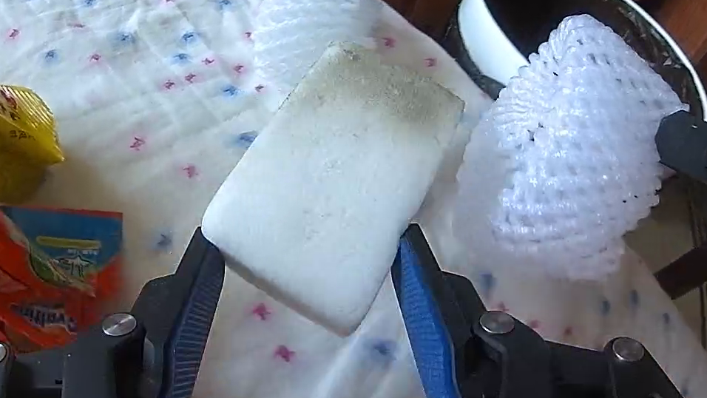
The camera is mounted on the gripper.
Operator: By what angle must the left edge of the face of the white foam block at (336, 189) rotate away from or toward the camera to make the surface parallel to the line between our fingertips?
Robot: turn it 2° away from the camera
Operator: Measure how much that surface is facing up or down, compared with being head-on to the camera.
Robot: 23° up
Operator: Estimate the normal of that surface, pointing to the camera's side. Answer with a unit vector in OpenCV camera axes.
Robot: x=0.14, y=-0.36, z=-0.92
